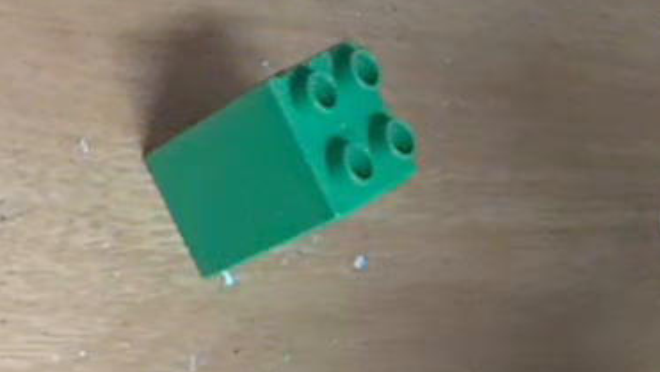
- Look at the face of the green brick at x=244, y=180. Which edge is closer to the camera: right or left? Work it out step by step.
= Normal (right, down, forward): [-0.49, 0.26, -0.83]
Result: right
